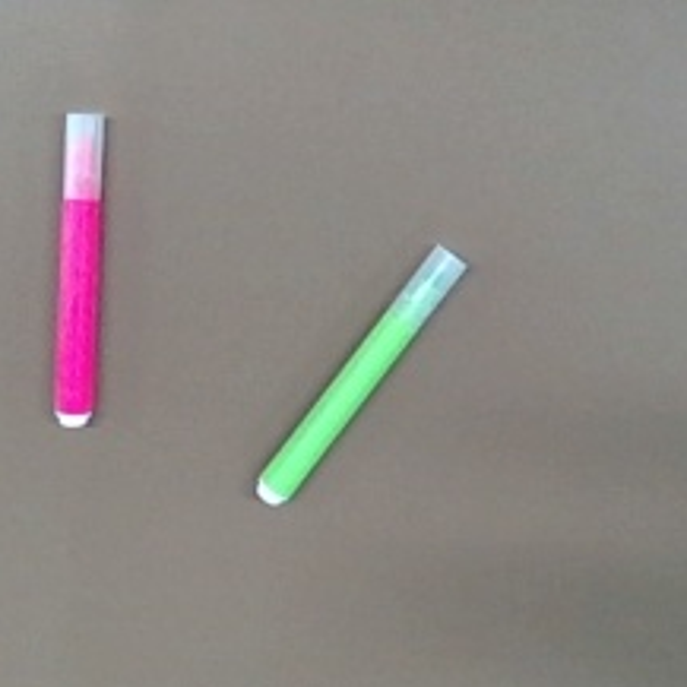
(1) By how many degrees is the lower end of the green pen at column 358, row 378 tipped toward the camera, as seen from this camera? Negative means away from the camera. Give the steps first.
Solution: Ends: lower column 264, row 501; upper column 453, row 255
Axis, upper to lower (right, down, forward): [-0.60, 0.79, 0.12]
Result: -8
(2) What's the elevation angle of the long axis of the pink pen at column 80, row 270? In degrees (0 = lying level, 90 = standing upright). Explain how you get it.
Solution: Ends: lower column 75, row 426; upper column 85, row 114
Axis, upper to lower (right, down, forward): [-0.06, 0.98, 0.16]
Up: [0.05, 0.19, -0.98]
Result: 1°
